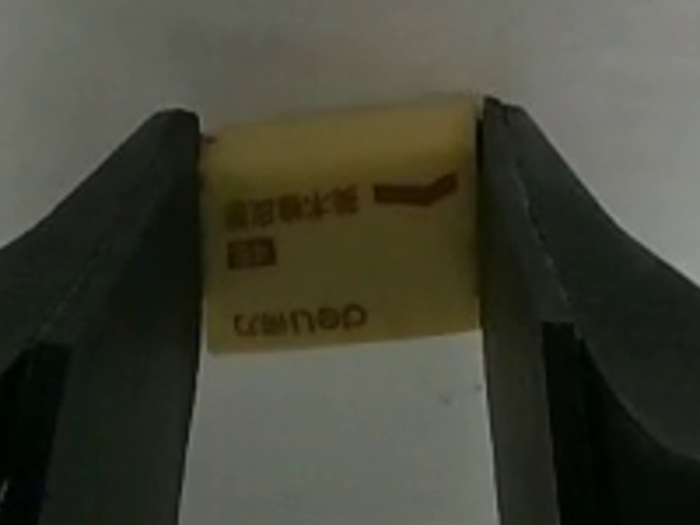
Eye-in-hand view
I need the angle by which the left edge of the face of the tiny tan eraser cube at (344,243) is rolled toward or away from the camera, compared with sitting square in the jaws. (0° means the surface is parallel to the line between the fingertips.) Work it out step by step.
Normal (right, down, forward): (-0.10, 0.35, -0.93)
Line between the fingertips: (1.00, -0.01, -0.04)
Result: 4° away from the camera

